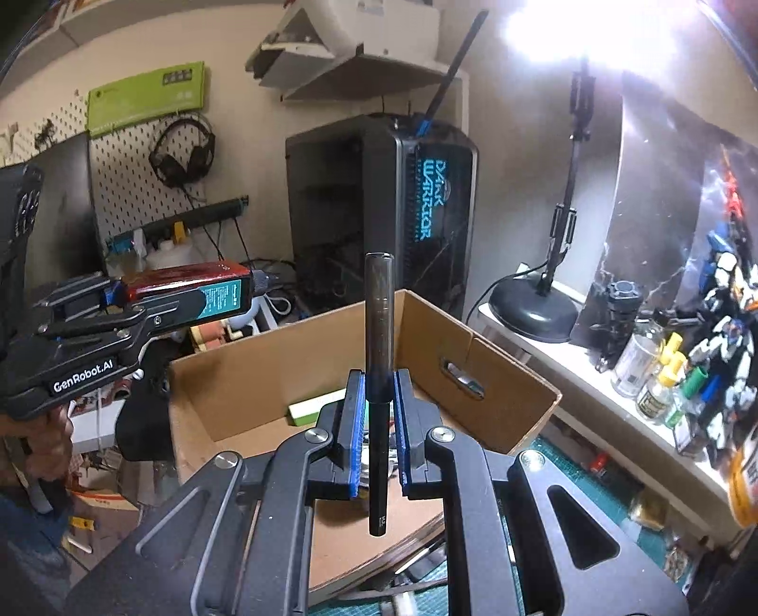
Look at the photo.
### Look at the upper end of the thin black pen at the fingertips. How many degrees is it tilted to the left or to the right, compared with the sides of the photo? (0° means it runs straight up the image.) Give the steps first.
Ends: upper [379, 252]; lower [379, 536]
Result: 0 degrees.

